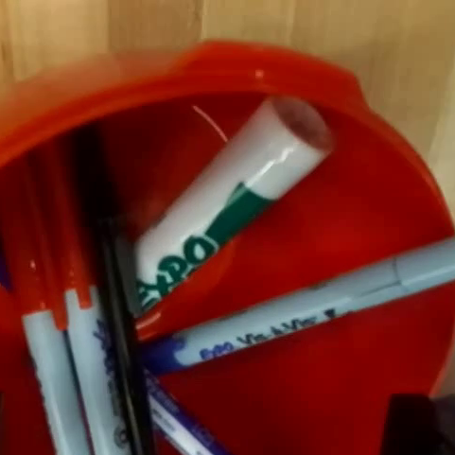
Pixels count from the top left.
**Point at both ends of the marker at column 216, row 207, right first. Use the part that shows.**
column 314, row 109 and column 127, row 295

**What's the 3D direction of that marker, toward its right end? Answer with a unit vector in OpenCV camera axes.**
[0.63, -0.60, -0.50]

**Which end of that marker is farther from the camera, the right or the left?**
Left.

